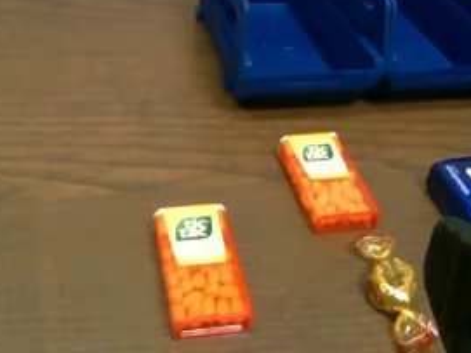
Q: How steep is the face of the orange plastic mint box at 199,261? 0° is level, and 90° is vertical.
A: 4 deg
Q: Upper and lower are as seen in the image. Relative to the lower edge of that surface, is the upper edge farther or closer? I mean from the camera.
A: farther
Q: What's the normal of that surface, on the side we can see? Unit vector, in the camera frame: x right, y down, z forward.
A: x=0.09, y=-0.66, z=-0.75
